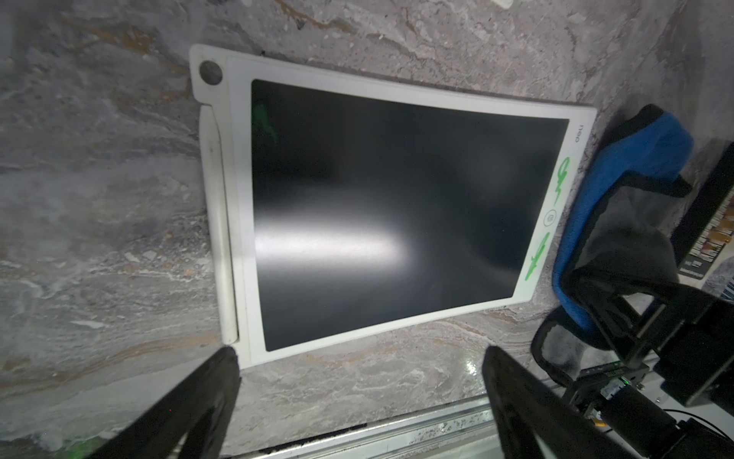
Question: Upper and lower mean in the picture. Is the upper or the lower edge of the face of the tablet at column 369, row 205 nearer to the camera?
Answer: the upper edge

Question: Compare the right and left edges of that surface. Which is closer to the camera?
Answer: the left edge

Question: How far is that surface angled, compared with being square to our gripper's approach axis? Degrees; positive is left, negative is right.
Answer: -19

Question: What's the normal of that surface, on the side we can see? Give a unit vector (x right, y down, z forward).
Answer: x=0.35, y=0.39, z=-0.85

